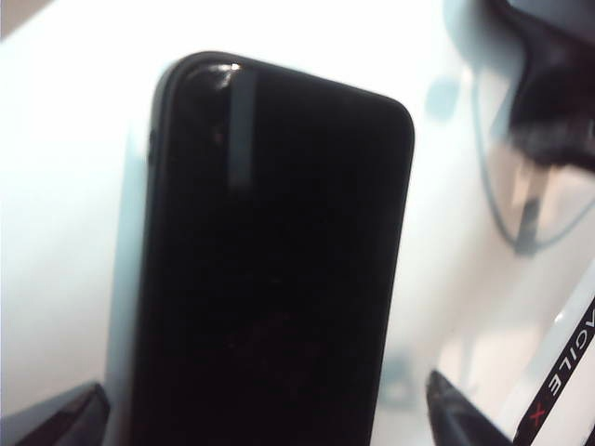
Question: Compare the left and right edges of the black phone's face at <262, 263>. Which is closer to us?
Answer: Left

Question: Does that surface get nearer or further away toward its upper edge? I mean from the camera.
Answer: Nearer

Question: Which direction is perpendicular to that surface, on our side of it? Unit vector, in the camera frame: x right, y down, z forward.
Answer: x=0.56, y=0.22, z=-0.80

